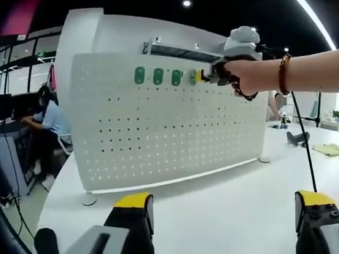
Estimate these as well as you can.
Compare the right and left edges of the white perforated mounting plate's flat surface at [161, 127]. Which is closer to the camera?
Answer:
the left edge
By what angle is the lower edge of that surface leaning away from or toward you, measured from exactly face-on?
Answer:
12 degrees away from me
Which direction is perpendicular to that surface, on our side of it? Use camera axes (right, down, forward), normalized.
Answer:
[0.32, 0.19, -0.93]
